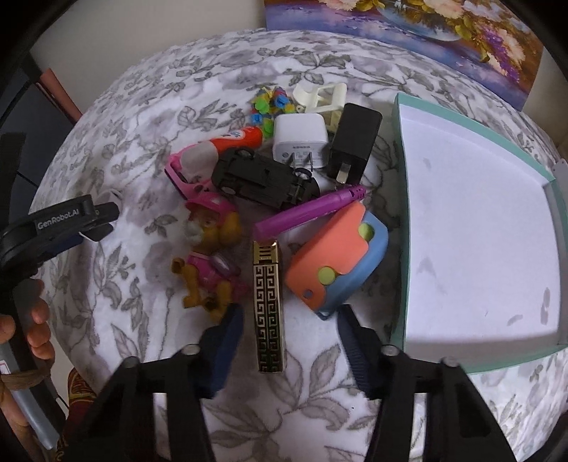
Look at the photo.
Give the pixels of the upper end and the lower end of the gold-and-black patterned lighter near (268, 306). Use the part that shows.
(265, 240) and (271, 373)

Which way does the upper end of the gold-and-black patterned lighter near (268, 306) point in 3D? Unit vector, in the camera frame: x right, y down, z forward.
[-0.05, -0.92, 0.38]

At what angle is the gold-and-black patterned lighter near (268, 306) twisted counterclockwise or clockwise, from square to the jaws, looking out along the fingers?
4° counterclockwise

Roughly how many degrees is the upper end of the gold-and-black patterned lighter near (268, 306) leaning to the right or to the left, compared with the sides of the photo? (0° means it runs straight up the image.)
2° to the left

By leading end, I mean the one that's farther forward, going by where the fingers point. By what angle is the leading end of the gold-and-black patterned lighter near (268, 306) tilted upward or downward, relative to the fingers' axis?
58° upward

